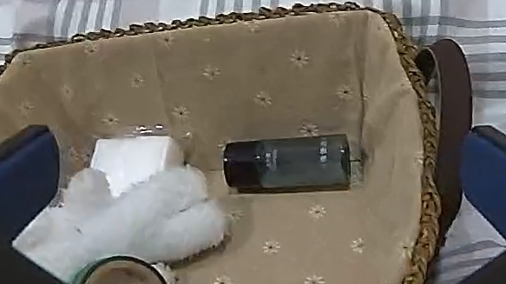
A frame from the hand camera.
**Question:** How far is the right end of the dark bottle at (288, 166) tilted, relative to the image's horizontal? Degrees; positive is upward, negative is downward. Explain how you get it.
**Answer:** Ends: right (352, 161); left (223, 171)
Result: 4

